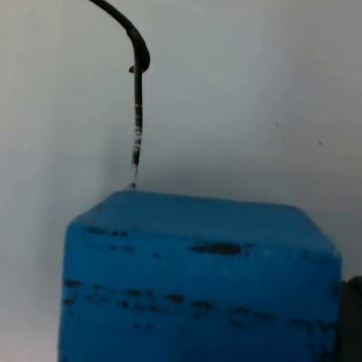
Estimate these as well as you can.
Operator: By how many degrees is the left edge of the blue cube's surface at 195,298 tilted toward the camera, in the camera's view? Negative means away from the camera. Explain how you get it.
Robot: Normal (right, down, forward): (-0.08, 0.01, -1.00)
Result: -3
